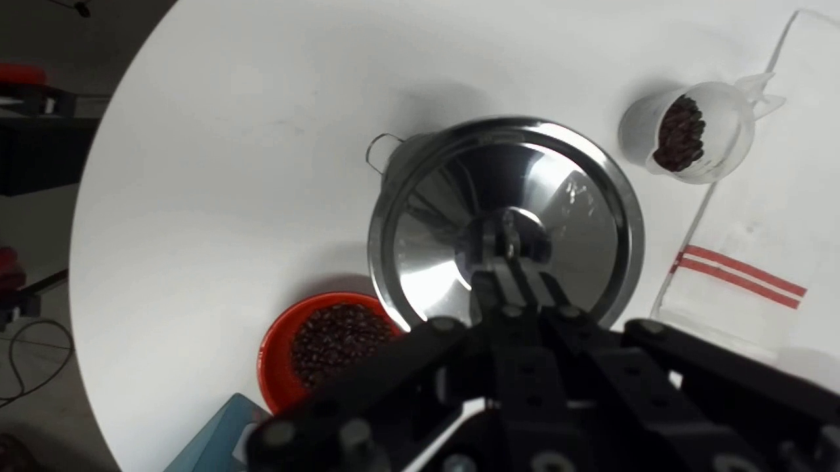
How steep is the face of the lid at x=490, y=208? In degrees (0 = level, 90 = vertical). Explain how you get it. Normal (right, down, forward): x=-0.06, y=0.20, z=-0.98
Up: x=0.06, y=0.23, z=-0.97
Result: 7°.
